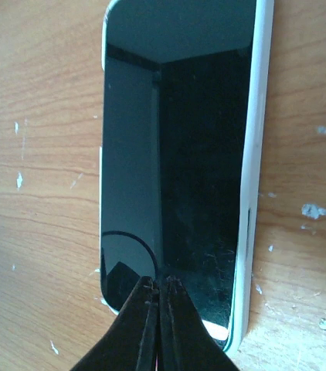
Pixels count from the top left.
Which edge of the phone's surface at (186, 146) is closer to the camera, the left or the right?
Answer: the right edge
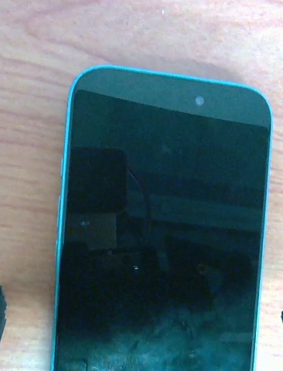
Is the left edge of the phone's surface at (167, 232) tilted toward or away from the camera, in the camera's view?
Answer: toward the camera
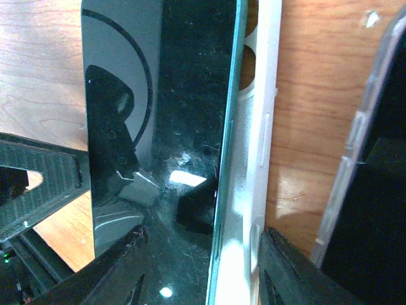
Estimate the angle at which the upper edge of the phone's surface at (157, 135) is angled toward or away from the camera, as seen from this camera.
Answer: 9° toward the camera
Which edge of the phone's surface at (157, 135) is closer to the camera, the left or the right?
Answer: the right edge
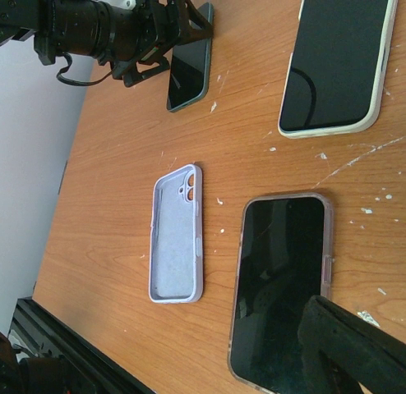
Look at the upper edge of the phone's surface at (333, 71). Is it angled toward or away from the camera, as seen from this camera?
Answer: away from the camera
